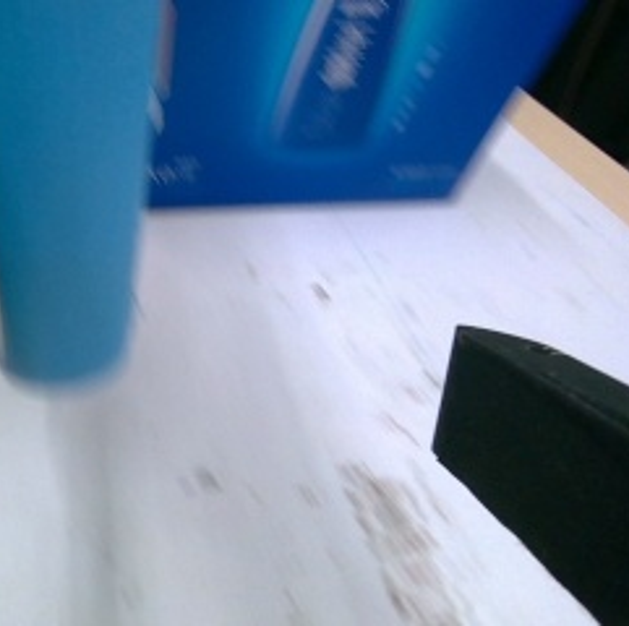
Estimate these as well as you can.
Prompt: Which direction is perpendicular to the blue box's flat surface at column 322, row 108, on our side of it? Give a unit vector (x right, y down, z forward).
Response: (0.33, 0.74, -0.59)

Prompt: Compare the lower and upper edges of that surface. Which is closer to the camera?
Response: the upper edge

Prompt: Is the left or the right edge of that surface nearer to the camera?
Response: the left edge

